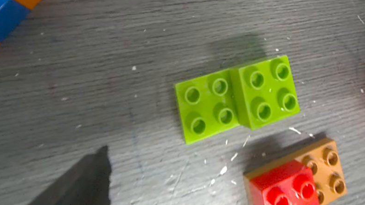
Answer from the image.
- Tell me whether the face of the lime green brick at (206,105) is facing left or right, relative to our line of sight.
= right
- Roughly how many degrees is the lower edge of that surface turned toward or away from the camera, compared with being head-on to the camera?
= 6 degrees away
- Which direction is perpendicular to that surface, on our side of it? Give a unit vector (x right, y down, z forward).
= (0.15, 0.10, -0.98)
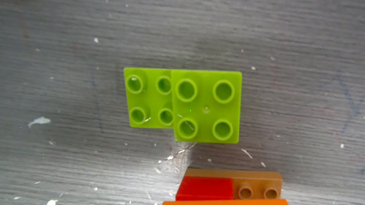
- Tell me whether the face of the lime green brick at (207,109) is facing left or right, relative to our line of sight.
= left
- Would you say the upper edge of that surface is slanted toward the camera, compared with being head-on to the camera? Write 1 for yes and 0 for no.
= 1
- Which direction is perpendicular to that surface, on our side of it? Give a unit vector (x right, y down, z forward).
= (-0.33, 0.13, -0.94)
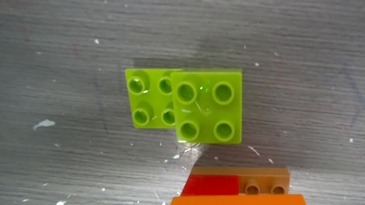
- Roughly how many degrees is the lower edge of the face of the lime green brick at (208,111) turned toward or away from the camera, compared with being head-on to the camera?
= 19 degrees away
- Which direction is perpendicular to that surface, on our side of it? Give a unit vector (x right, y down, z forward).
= (-0.34, 0.28, -0.90)
